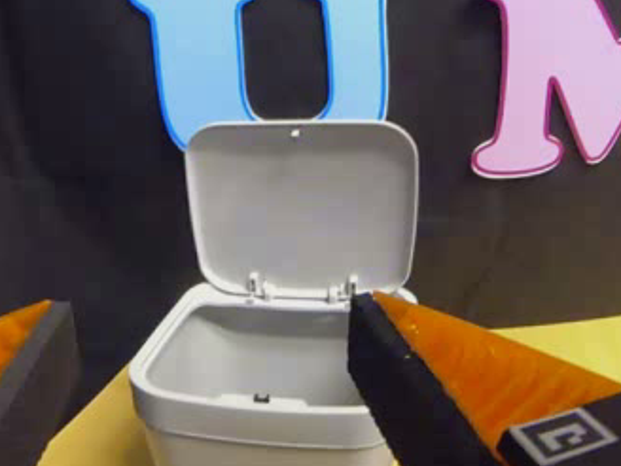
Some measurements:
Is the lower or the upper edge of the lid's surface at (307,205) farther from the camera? lower
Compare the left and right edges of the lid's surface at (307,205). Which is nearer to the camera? right
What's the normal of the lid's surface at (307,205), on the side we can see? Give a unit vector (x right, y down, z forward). x=-0.16, y=0.56, z=-0.81
